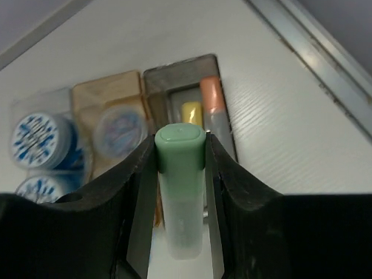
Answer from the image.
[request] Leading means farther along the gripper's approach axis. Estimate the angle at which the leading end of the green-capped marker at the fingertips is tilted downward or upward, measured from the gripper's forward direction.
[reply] 71° up
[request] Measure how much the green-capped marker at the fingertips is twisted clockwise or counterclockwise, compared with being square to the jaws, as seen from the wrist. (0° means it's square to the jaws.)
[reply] 1° CCW
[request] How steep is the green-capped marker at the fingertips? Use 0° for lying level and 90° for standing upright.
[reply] 45°
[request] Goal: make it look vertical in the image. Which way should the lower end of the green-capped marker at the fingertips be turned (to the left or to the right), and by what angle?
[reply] Turn it 3° left
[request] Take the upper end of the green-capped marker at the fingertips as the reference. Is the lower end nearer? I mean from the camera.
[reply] No
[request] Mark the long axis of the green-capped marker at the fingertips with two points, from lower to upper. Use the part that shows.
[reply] (185, 259) and (177, 123)
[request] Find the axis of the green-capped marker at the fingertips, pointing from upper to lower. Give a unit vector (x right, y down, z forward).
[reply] (0.03, 0.78, 0.62)
